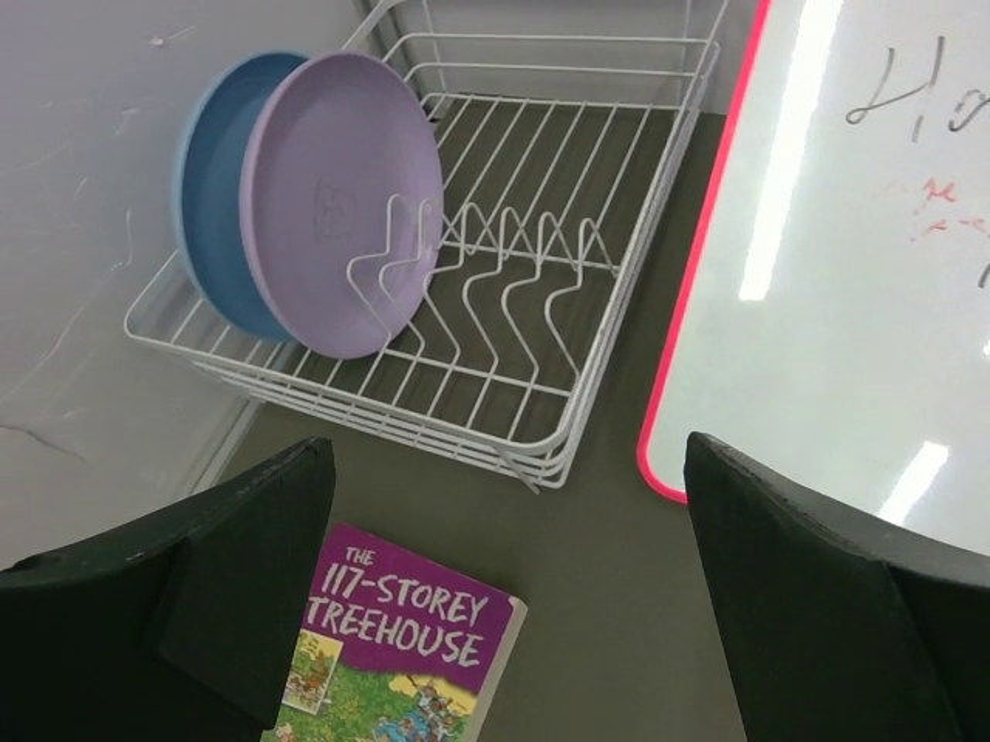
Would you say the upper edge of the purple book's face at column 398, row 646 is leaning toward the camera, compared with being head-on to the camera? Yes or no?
No.
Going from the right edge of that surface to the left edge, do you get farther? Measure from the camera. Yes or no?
Yes.
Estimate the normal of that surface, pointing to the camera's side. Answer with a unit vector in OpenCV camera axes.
[-0.22, -0.52, -0.82]
